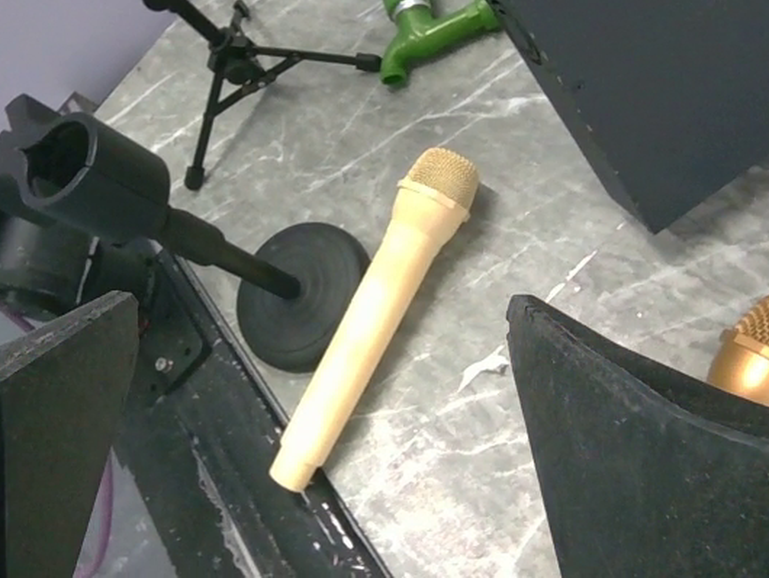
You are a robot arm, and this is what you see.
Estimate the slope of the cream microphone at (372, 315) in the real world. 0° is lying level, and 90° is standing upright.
6°
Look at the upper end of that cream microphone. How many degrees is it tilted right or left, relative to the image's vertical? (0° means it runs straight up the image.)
28° right
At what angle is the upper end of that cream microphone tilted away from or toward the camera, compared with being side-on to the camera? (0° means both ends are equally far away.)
7° toward the camera
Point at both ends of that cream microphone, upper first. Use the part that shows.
(458, 154) and (281, 486)
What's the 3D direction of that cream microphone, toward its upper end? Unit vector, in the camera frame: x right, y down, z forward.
[0.47, -0.88, -0.06]
